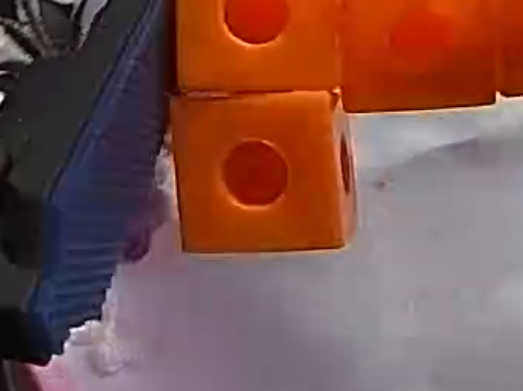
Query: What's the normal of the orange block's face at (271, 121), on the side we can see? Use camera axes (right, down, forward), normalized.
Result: [-0.10, 0.16, -0.98]
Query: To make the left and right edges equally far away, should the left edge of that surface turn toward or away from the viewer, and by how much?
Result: turn it 5 degrees toward the viewer
